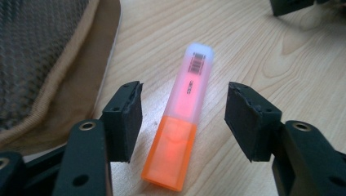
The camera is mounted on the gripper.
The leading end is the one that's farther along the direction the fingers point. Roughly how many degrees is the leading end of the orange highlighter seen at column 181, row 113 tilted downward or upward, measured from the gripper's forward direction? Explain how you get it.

Ends: upper column 201, row 44; lower column 160, row 185
Axis, lower to upper (right, down, forward): [0.27, -0.80, 0.53]
Fingers: [0.00, -0.30, 0.95]
Result: 39° up

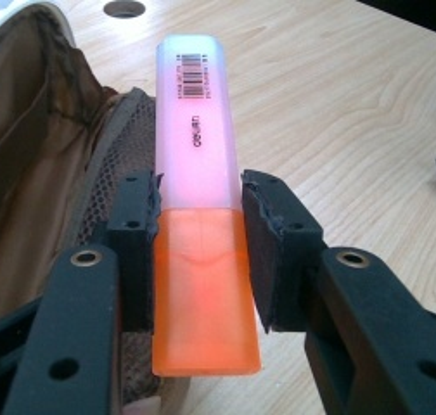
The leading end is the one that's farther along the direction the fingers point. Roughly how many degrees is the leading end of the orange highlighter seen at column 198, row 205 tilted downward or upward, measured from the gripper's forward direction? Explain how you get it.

Ends: upper column 191, row 34; lower column 205, row 375
Axis, lower to upper (right, down, forward): [-0.06, -0.87, 0.49]
Fingers: [-0.11, -0.30, 0.95]
Result: 43° up

